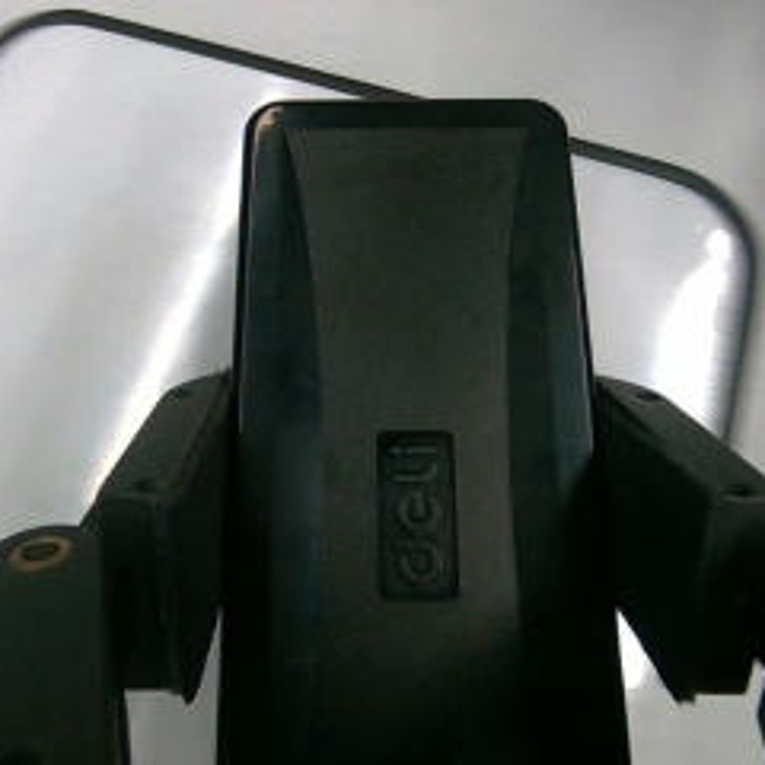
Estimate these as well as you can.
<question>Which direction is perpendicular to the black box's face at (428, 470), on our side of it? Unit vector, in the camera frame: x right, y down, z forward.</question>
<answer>(0.06, -0.25, -0.97)</answer>
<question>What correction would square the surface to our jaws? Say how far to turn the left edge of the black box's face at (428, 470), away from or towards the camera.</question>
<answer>turn it away from the camera by 1 degree</answer>
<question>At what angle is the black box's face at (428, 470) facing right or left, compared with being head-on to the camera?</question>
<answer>right by 7 degrees</answer>
